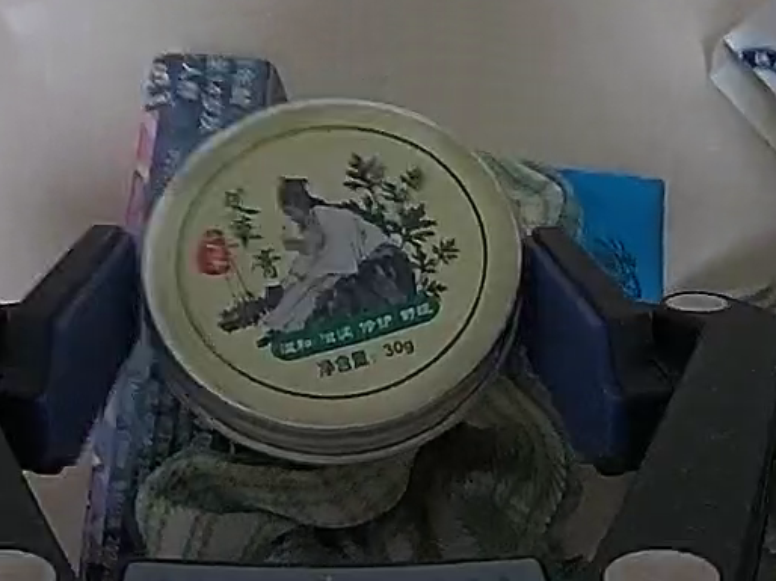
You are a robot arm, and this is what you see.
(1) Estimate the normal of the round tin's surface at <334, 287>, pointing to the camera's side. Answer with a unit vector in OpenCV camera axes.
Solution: x=-0.03, y=-0.38, z=-0.93
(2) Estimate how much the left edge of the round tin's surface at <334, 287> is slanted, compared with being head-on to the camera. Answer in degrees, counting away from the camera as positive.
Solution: 4
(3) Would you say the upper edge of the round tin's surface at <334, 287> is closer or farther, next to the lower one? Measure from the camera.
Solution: farther
